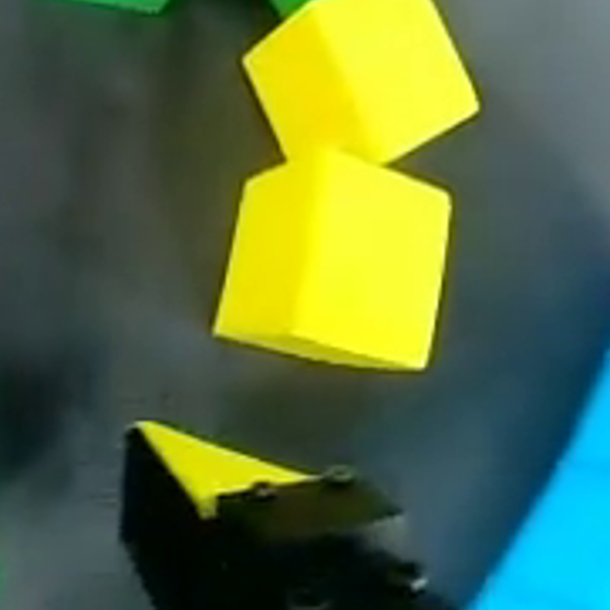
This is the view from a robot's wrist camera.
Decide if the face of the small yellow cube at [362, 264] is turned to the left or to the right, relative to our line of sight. To the right.
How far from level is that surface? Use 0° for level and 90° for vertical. 3°.
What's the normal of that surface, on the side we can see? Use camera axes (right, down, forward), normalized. x=0.46, y=0.01, z=-0.89
